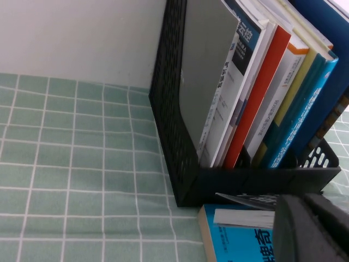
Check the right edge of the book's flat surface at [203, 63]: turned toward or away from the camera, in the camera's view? Toward the camera
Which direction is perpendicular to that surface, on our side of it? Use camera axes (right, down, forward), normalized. x=-0.95, y=0.09, z=-0.30
